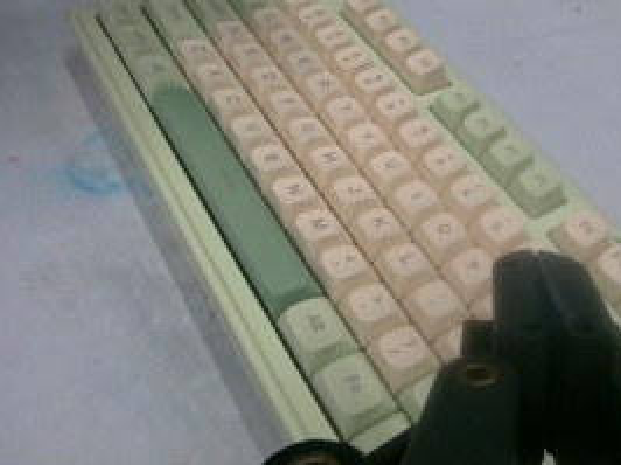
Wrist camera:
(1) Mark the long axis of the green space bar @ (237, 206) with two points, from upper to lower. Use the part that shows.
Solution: (165, 89) and (300, 307)
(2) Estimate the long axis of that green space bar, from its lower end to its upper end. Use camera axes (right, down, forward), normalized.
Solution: [-0.43, -0.67, 0.61]
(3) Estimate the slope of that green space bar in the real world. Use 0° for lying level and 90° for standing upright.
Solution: 0°
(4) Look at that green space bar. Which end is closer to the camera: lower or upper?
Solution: Lower
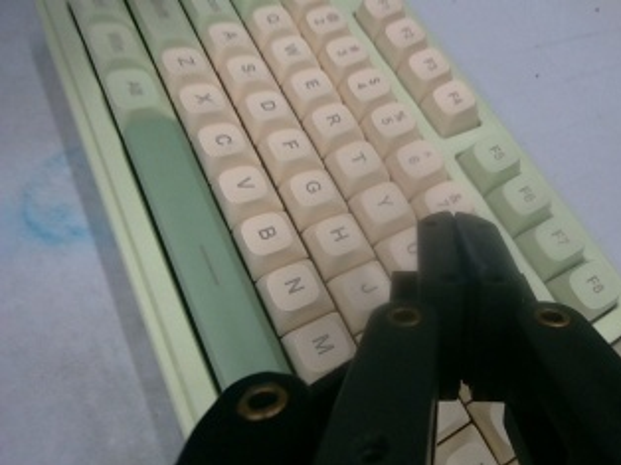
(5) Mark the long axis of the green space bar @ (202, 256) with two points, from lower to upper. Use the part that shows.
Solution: (257, 387) and (144, 113)
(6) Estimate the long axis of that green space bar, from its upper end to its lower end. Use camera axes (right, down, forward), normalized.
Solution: [0.41, 0.80, -0.44]
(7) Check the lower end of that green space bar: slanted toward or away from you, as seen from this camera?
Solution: Toward
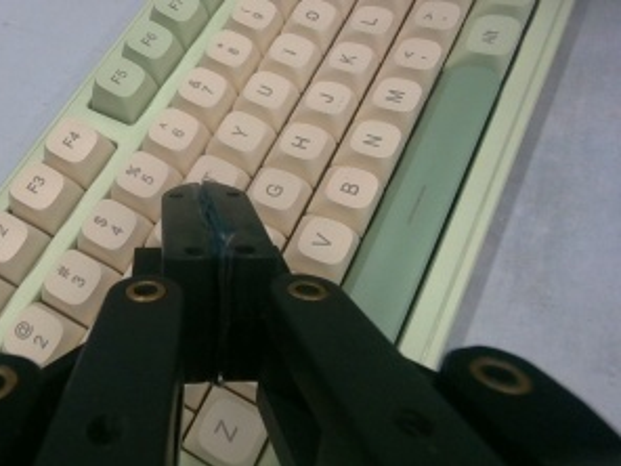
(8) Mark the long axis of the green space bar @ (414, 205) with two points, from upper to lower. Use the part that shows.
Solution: (474, 65) and (362, 327)
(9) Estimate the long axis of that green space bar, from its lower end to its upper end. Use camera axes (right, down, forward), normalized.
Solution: [0.39, -0.80, 0.45]
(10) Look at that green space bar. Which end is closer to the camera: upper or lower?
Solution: Lower
